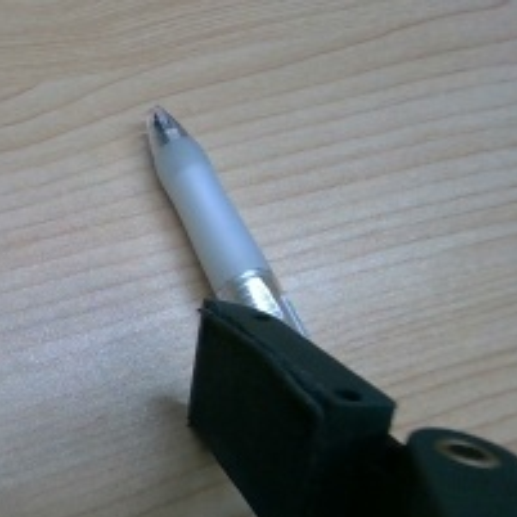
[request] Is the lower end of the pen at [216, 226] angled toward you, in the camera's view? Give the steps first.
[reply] Ends: lower [286, 344]; upper [148, 112]
Axis, upper to lower (right, down, forward): x=0.45, y=0.79, z=-0.42
Result: Yes
